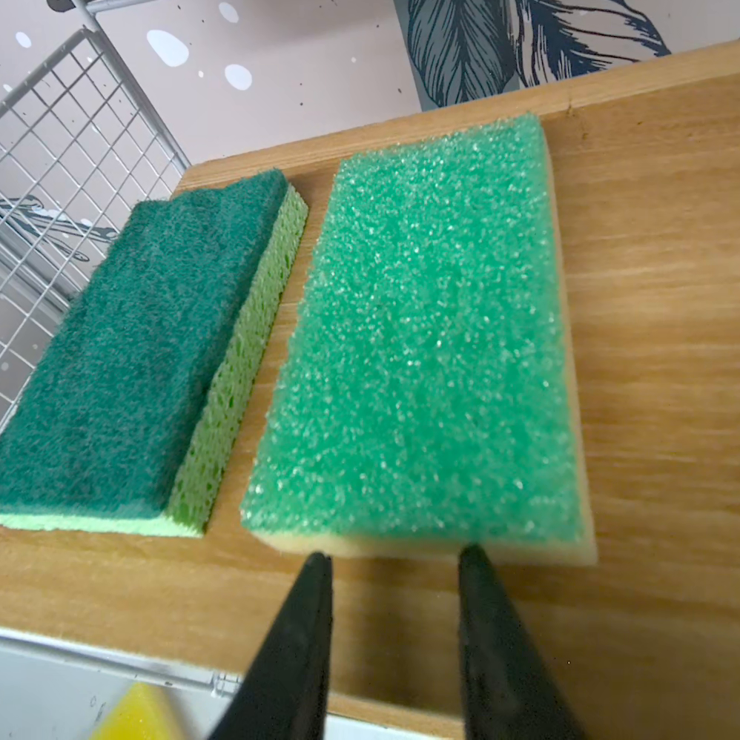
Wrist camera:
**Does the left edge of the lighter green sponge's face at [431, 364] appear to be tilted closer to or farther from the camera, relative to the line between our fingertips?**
Farther

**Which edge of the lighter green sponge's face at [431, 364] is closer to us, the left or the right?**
Right

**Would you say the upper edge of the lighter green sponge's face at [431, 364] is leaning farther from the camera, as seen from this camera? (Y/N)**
Y

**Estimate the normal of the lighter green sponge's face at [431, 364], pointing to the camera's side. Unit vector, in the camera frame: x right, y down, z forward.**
(-0.35, -0.49, -0.80)

